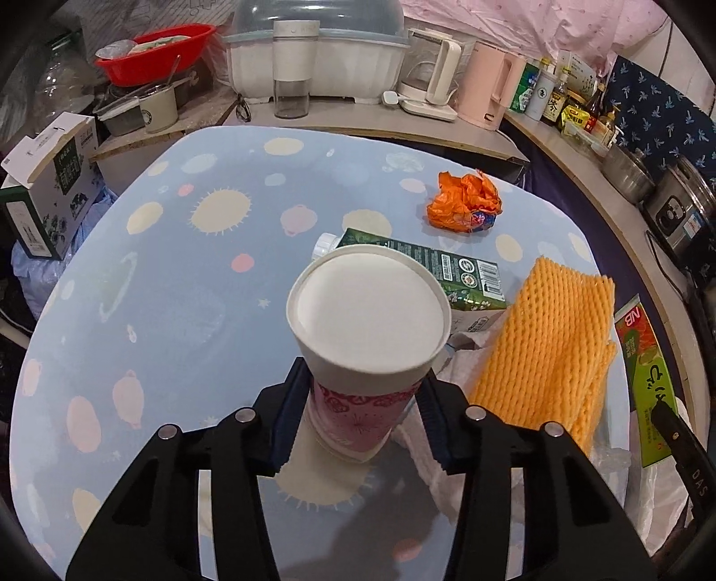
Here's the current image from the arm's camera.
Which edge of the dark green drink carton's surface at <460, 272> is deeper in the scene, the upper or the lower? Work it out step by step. Normal (right, down, forward): [0.18, -0.58, -0.79]
Result: the upper edge
